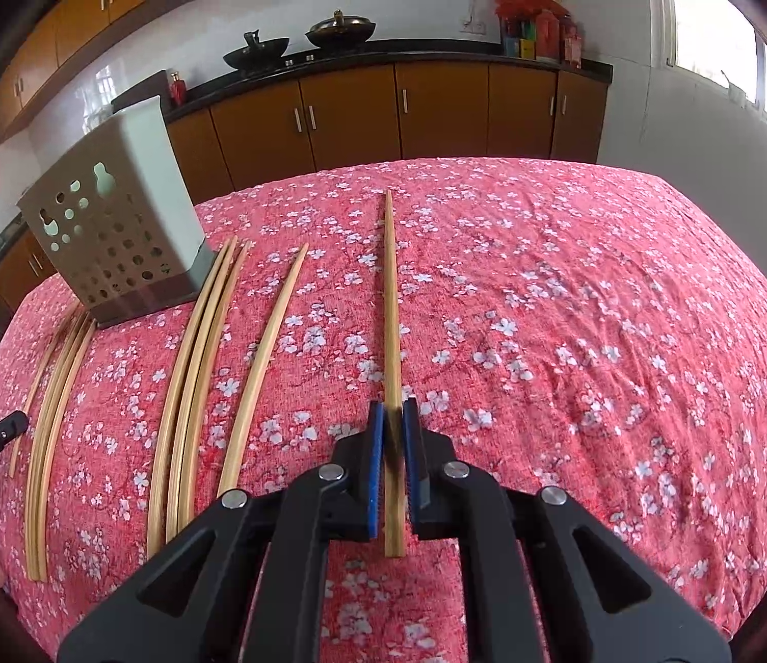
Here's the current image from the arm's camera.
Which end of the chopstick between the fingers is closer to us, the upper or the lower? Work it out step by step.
Ends: lower (396, 557); upper (389, 189)
Axis, upper to lower (right, down, forward): x=0.00, y=0.76, z=-0.65
Result: Lower.
